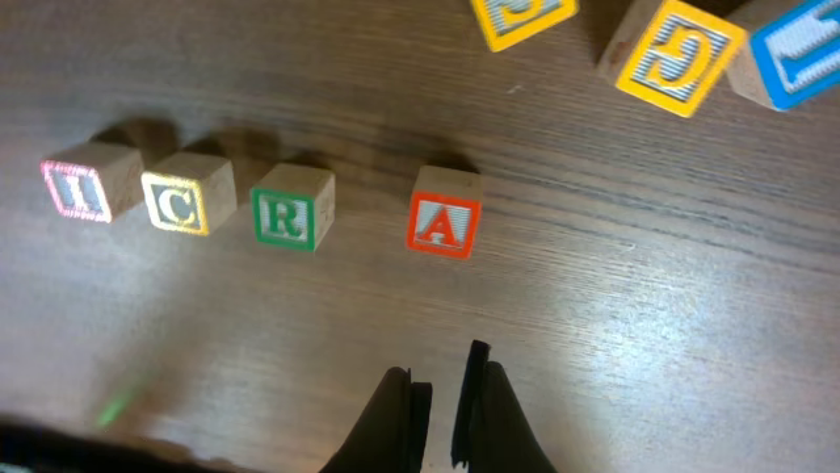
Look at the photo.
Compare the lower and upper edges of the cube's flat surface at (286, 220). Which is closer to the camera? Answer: the upper edge
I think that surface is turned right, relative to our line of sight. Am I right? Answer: no
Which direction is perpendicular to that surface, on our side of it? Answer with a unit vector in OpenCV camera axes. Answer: x=-0.11, y=0.51, z=-0.85
